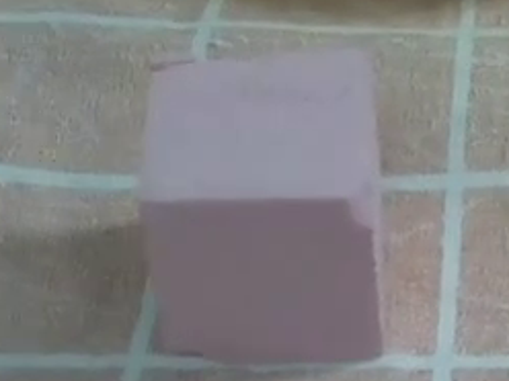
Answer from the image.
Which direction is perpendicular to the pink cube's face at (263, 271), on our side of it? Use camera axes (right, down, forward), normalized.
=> [-0.09, 0.67, -0.73]
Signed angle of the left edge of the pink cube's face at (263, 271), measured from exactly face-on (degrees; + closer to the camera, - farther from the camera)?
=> -7
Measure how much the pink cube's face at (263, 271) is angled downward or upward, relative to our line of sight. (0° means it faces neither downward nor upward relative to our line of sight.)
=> 45 deg downward
